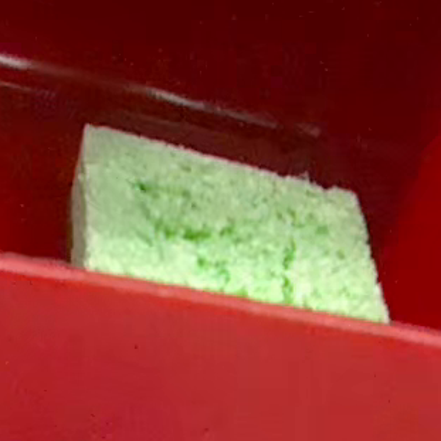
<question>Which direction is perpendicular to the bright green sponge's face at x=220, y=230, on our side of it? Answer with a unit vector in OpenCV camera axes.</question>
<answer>(0.31, -0.81, -0.49)</answer>
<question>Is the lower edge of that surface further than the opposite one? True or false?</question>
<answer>false</answer>
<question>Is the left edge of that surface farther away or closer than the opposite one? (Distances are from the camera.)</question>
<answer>closer</answer>
